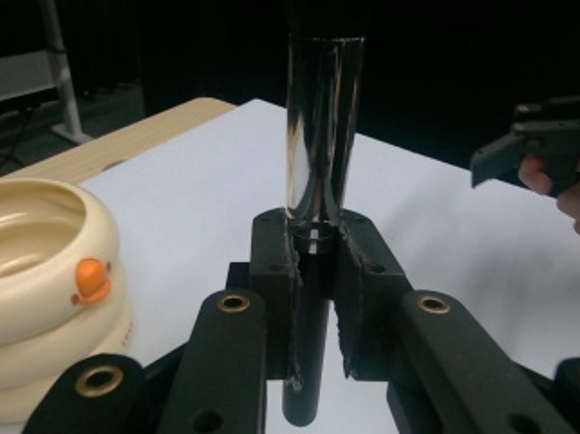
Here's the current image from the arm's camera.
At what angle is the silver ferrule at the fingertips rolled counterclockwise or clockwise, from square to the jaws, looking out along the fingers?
2 degrees clockwise
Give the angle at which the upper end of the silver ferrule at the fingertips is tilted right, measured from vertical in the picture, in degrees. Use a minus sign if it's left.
6
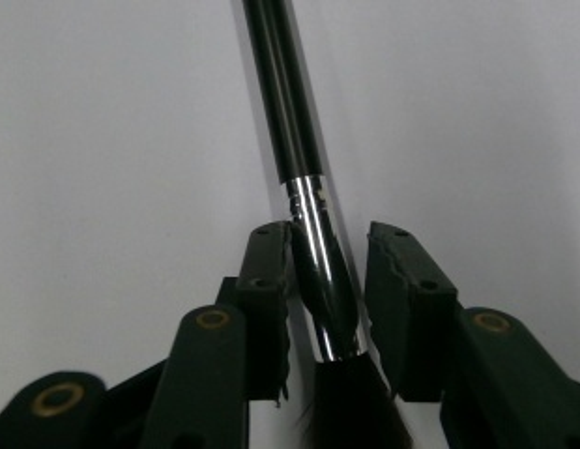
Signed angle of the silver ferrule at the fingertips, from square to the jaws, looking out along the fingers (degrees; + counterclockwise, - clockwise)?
14
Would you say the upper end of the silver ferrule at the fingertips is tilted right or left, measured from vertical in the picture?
Left
